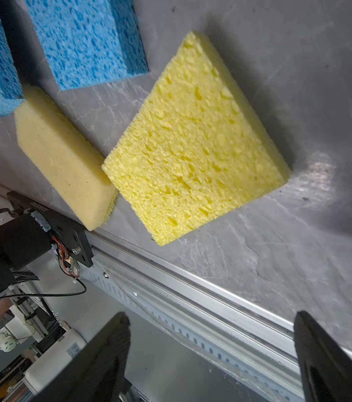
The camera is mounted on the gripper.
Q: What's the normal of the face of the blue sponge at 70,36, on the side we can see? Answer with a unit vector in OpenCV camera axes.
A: x=-0.62, y=0.47, z=-0.63
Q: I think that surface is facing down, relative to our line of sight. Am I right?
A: yes
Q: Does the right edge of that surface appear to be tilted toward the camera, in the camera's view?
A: yes
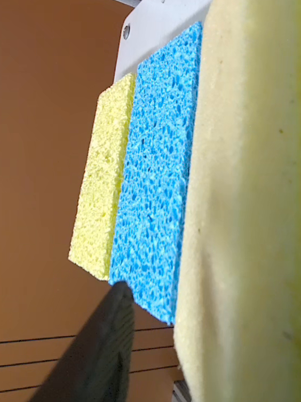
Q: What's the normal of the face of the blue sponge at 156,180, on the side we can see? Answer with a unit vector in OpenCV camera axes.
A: x=-0.92, y=-0.10, z=-0.39
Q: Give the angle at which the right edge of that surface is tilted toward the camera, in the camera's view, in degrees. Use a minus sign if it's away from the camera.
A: 66
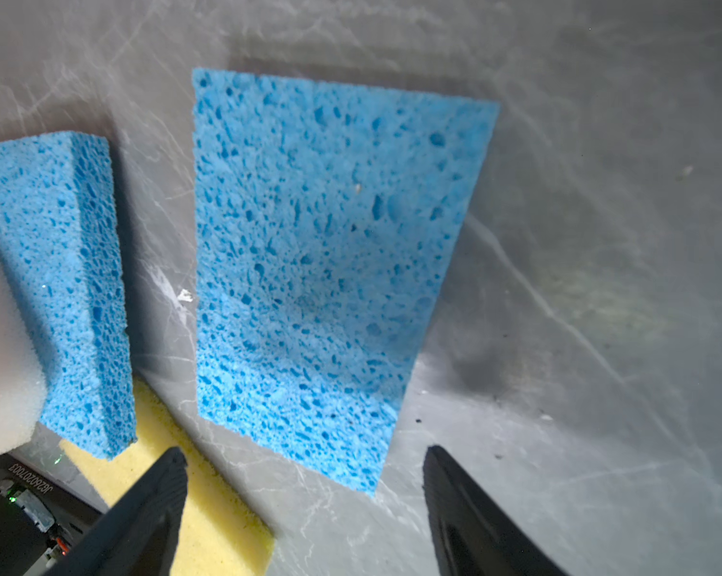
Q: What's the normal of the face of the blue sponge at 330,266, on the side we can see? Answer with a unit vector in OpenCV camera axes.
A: x=-0.20, y=0.37, z=-0.91
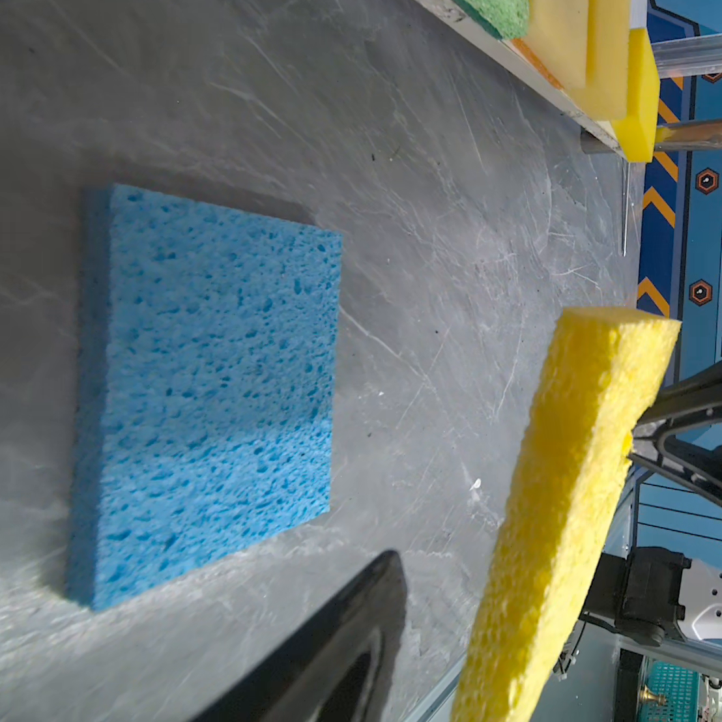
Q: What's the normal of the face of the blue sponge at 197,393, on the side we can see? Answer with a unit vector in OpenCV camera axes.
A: x=0.67, y=0.11, z=-0.74
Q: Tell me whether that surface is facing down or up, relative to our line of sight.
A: down
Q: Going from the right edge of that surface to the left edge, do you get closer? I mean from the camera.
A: yes
